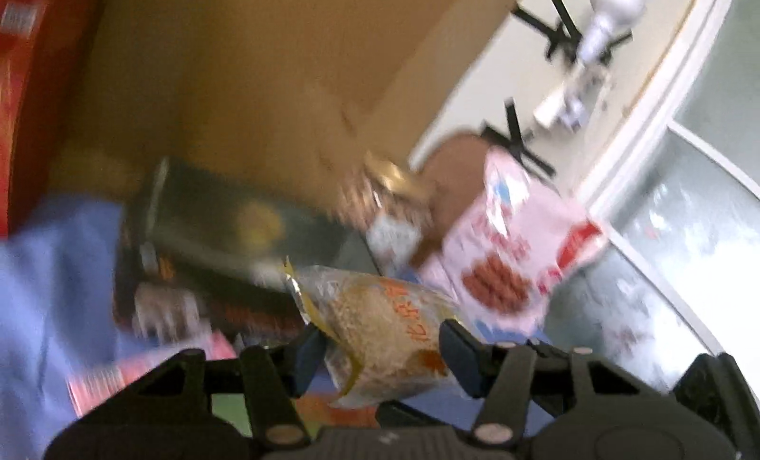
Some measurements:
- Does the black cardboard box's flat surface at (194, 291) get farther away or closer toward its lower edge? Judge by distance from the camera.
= Farther away
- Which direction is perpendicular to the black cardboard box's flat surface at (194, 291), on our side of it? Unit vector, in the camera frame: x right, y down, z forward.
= (0.31, 0.48, -0.82)
